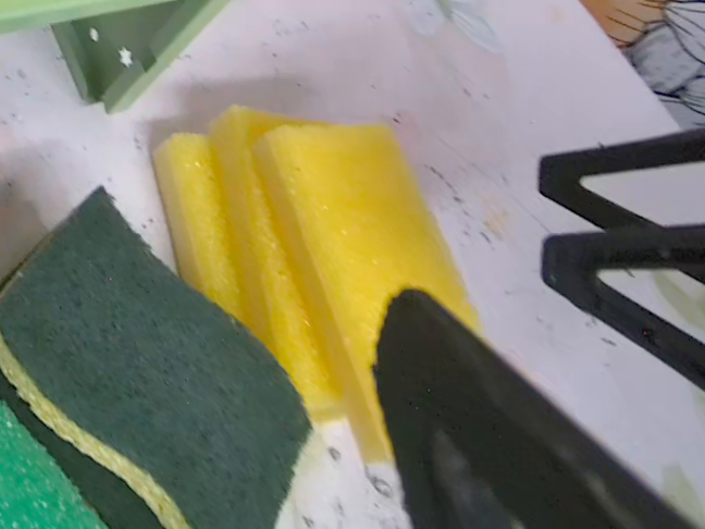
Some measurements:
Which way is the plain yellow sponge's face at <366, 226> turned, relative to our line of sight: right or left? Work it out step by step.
Normal (right, down, forward): [0.64, -0.33, -0.69]
Result: right

